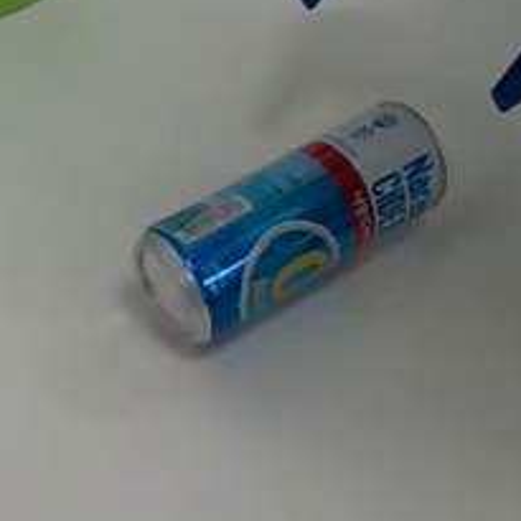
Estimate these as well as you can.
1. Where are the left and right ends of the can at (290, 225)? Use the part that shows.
(153, 306) and (435, 139)
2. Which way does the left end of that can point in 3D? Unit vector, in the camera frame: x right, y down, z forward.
(-0.79, 0.47, -0.40)
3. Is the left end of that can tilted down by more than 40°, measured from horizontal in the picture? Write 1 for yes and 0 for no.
0
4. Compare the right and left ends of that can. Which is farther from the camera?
Right.
